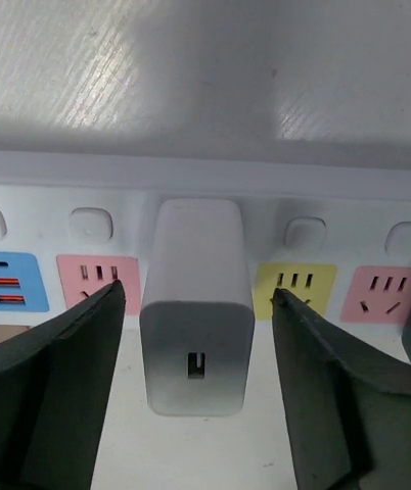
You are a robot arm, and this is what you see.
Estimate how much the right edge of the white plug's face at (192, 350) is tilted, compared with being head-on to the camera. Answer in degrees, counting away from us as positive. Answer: 1
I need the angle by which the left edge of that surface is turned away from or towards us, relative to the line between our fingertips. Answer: Towards by 3°.
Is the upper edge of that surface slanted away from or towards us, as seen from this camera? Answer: Towards.
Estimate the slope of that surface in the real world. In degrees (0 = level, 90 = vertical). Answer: 2°.
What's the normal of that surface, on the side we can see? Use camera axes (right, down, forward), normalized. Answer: [0.03, 0.56, -0.83]
